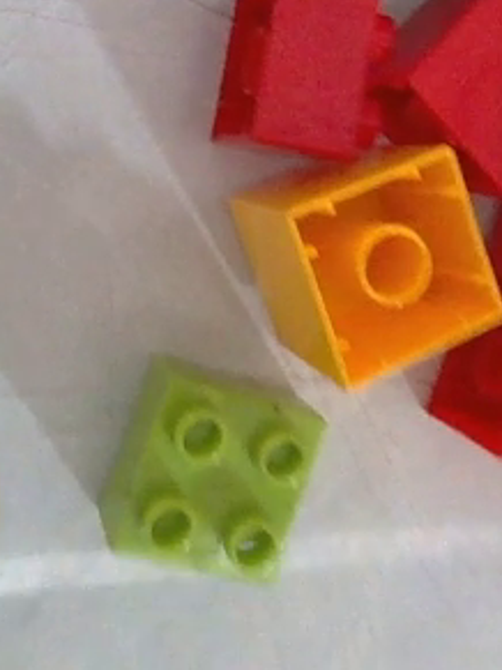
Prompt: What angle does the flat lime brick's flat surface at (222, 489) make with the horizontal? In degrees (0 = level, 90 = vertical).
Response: 5°

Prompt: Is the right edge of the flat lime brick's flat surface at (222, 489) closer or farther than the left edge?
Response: Farther

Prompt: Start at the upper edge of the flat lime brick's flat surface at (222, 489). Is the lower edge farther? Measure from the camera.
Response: Yes

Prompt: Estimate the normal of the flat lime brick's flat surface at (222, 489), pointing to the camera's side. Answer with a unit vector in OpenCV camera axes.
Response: (0.25, 0.12, -0.96)

